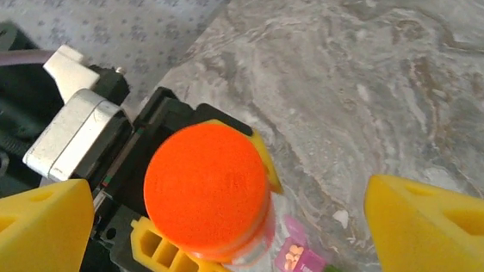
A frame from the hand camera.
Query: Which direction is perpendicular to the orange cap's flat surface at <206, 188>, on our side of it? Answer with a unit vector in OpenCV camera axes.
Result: [-0.03, -0.33, -0.94]
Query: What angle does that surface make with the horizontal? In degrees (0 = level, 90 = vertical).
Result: 31°
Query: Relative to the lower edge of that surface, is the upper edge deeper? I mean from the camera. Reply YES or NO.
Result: YES
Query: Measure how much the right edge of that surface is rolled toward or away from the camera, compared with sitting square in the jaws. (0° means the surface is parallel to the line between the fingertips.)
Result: 4° toward
